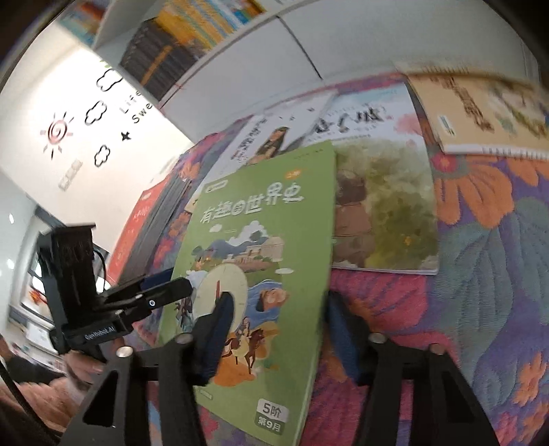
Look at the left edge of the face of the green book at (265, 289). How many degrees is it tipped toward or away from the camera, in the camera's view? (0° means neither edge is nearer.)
36° away.

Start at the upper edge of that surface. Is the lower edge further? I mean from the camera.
No.

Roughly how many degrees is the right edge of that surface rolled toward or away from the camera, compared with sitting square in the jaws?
31° toward.

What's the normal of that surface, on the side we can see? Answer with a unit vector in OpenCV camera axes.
(-0.53, -0.50, -0.69)

